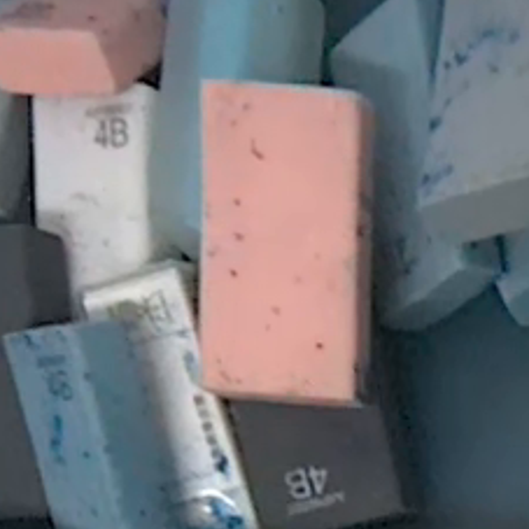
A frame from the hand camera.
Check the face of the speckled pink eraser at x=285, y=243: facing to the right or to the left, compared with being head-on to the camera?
left
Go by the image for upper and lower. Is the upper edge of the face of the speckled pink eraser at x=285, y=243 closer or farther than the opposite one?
farther
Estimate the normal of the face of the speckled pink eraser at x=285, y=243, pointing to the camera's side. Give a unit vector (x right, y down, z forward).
(-0.34, -0.19, -0.92)
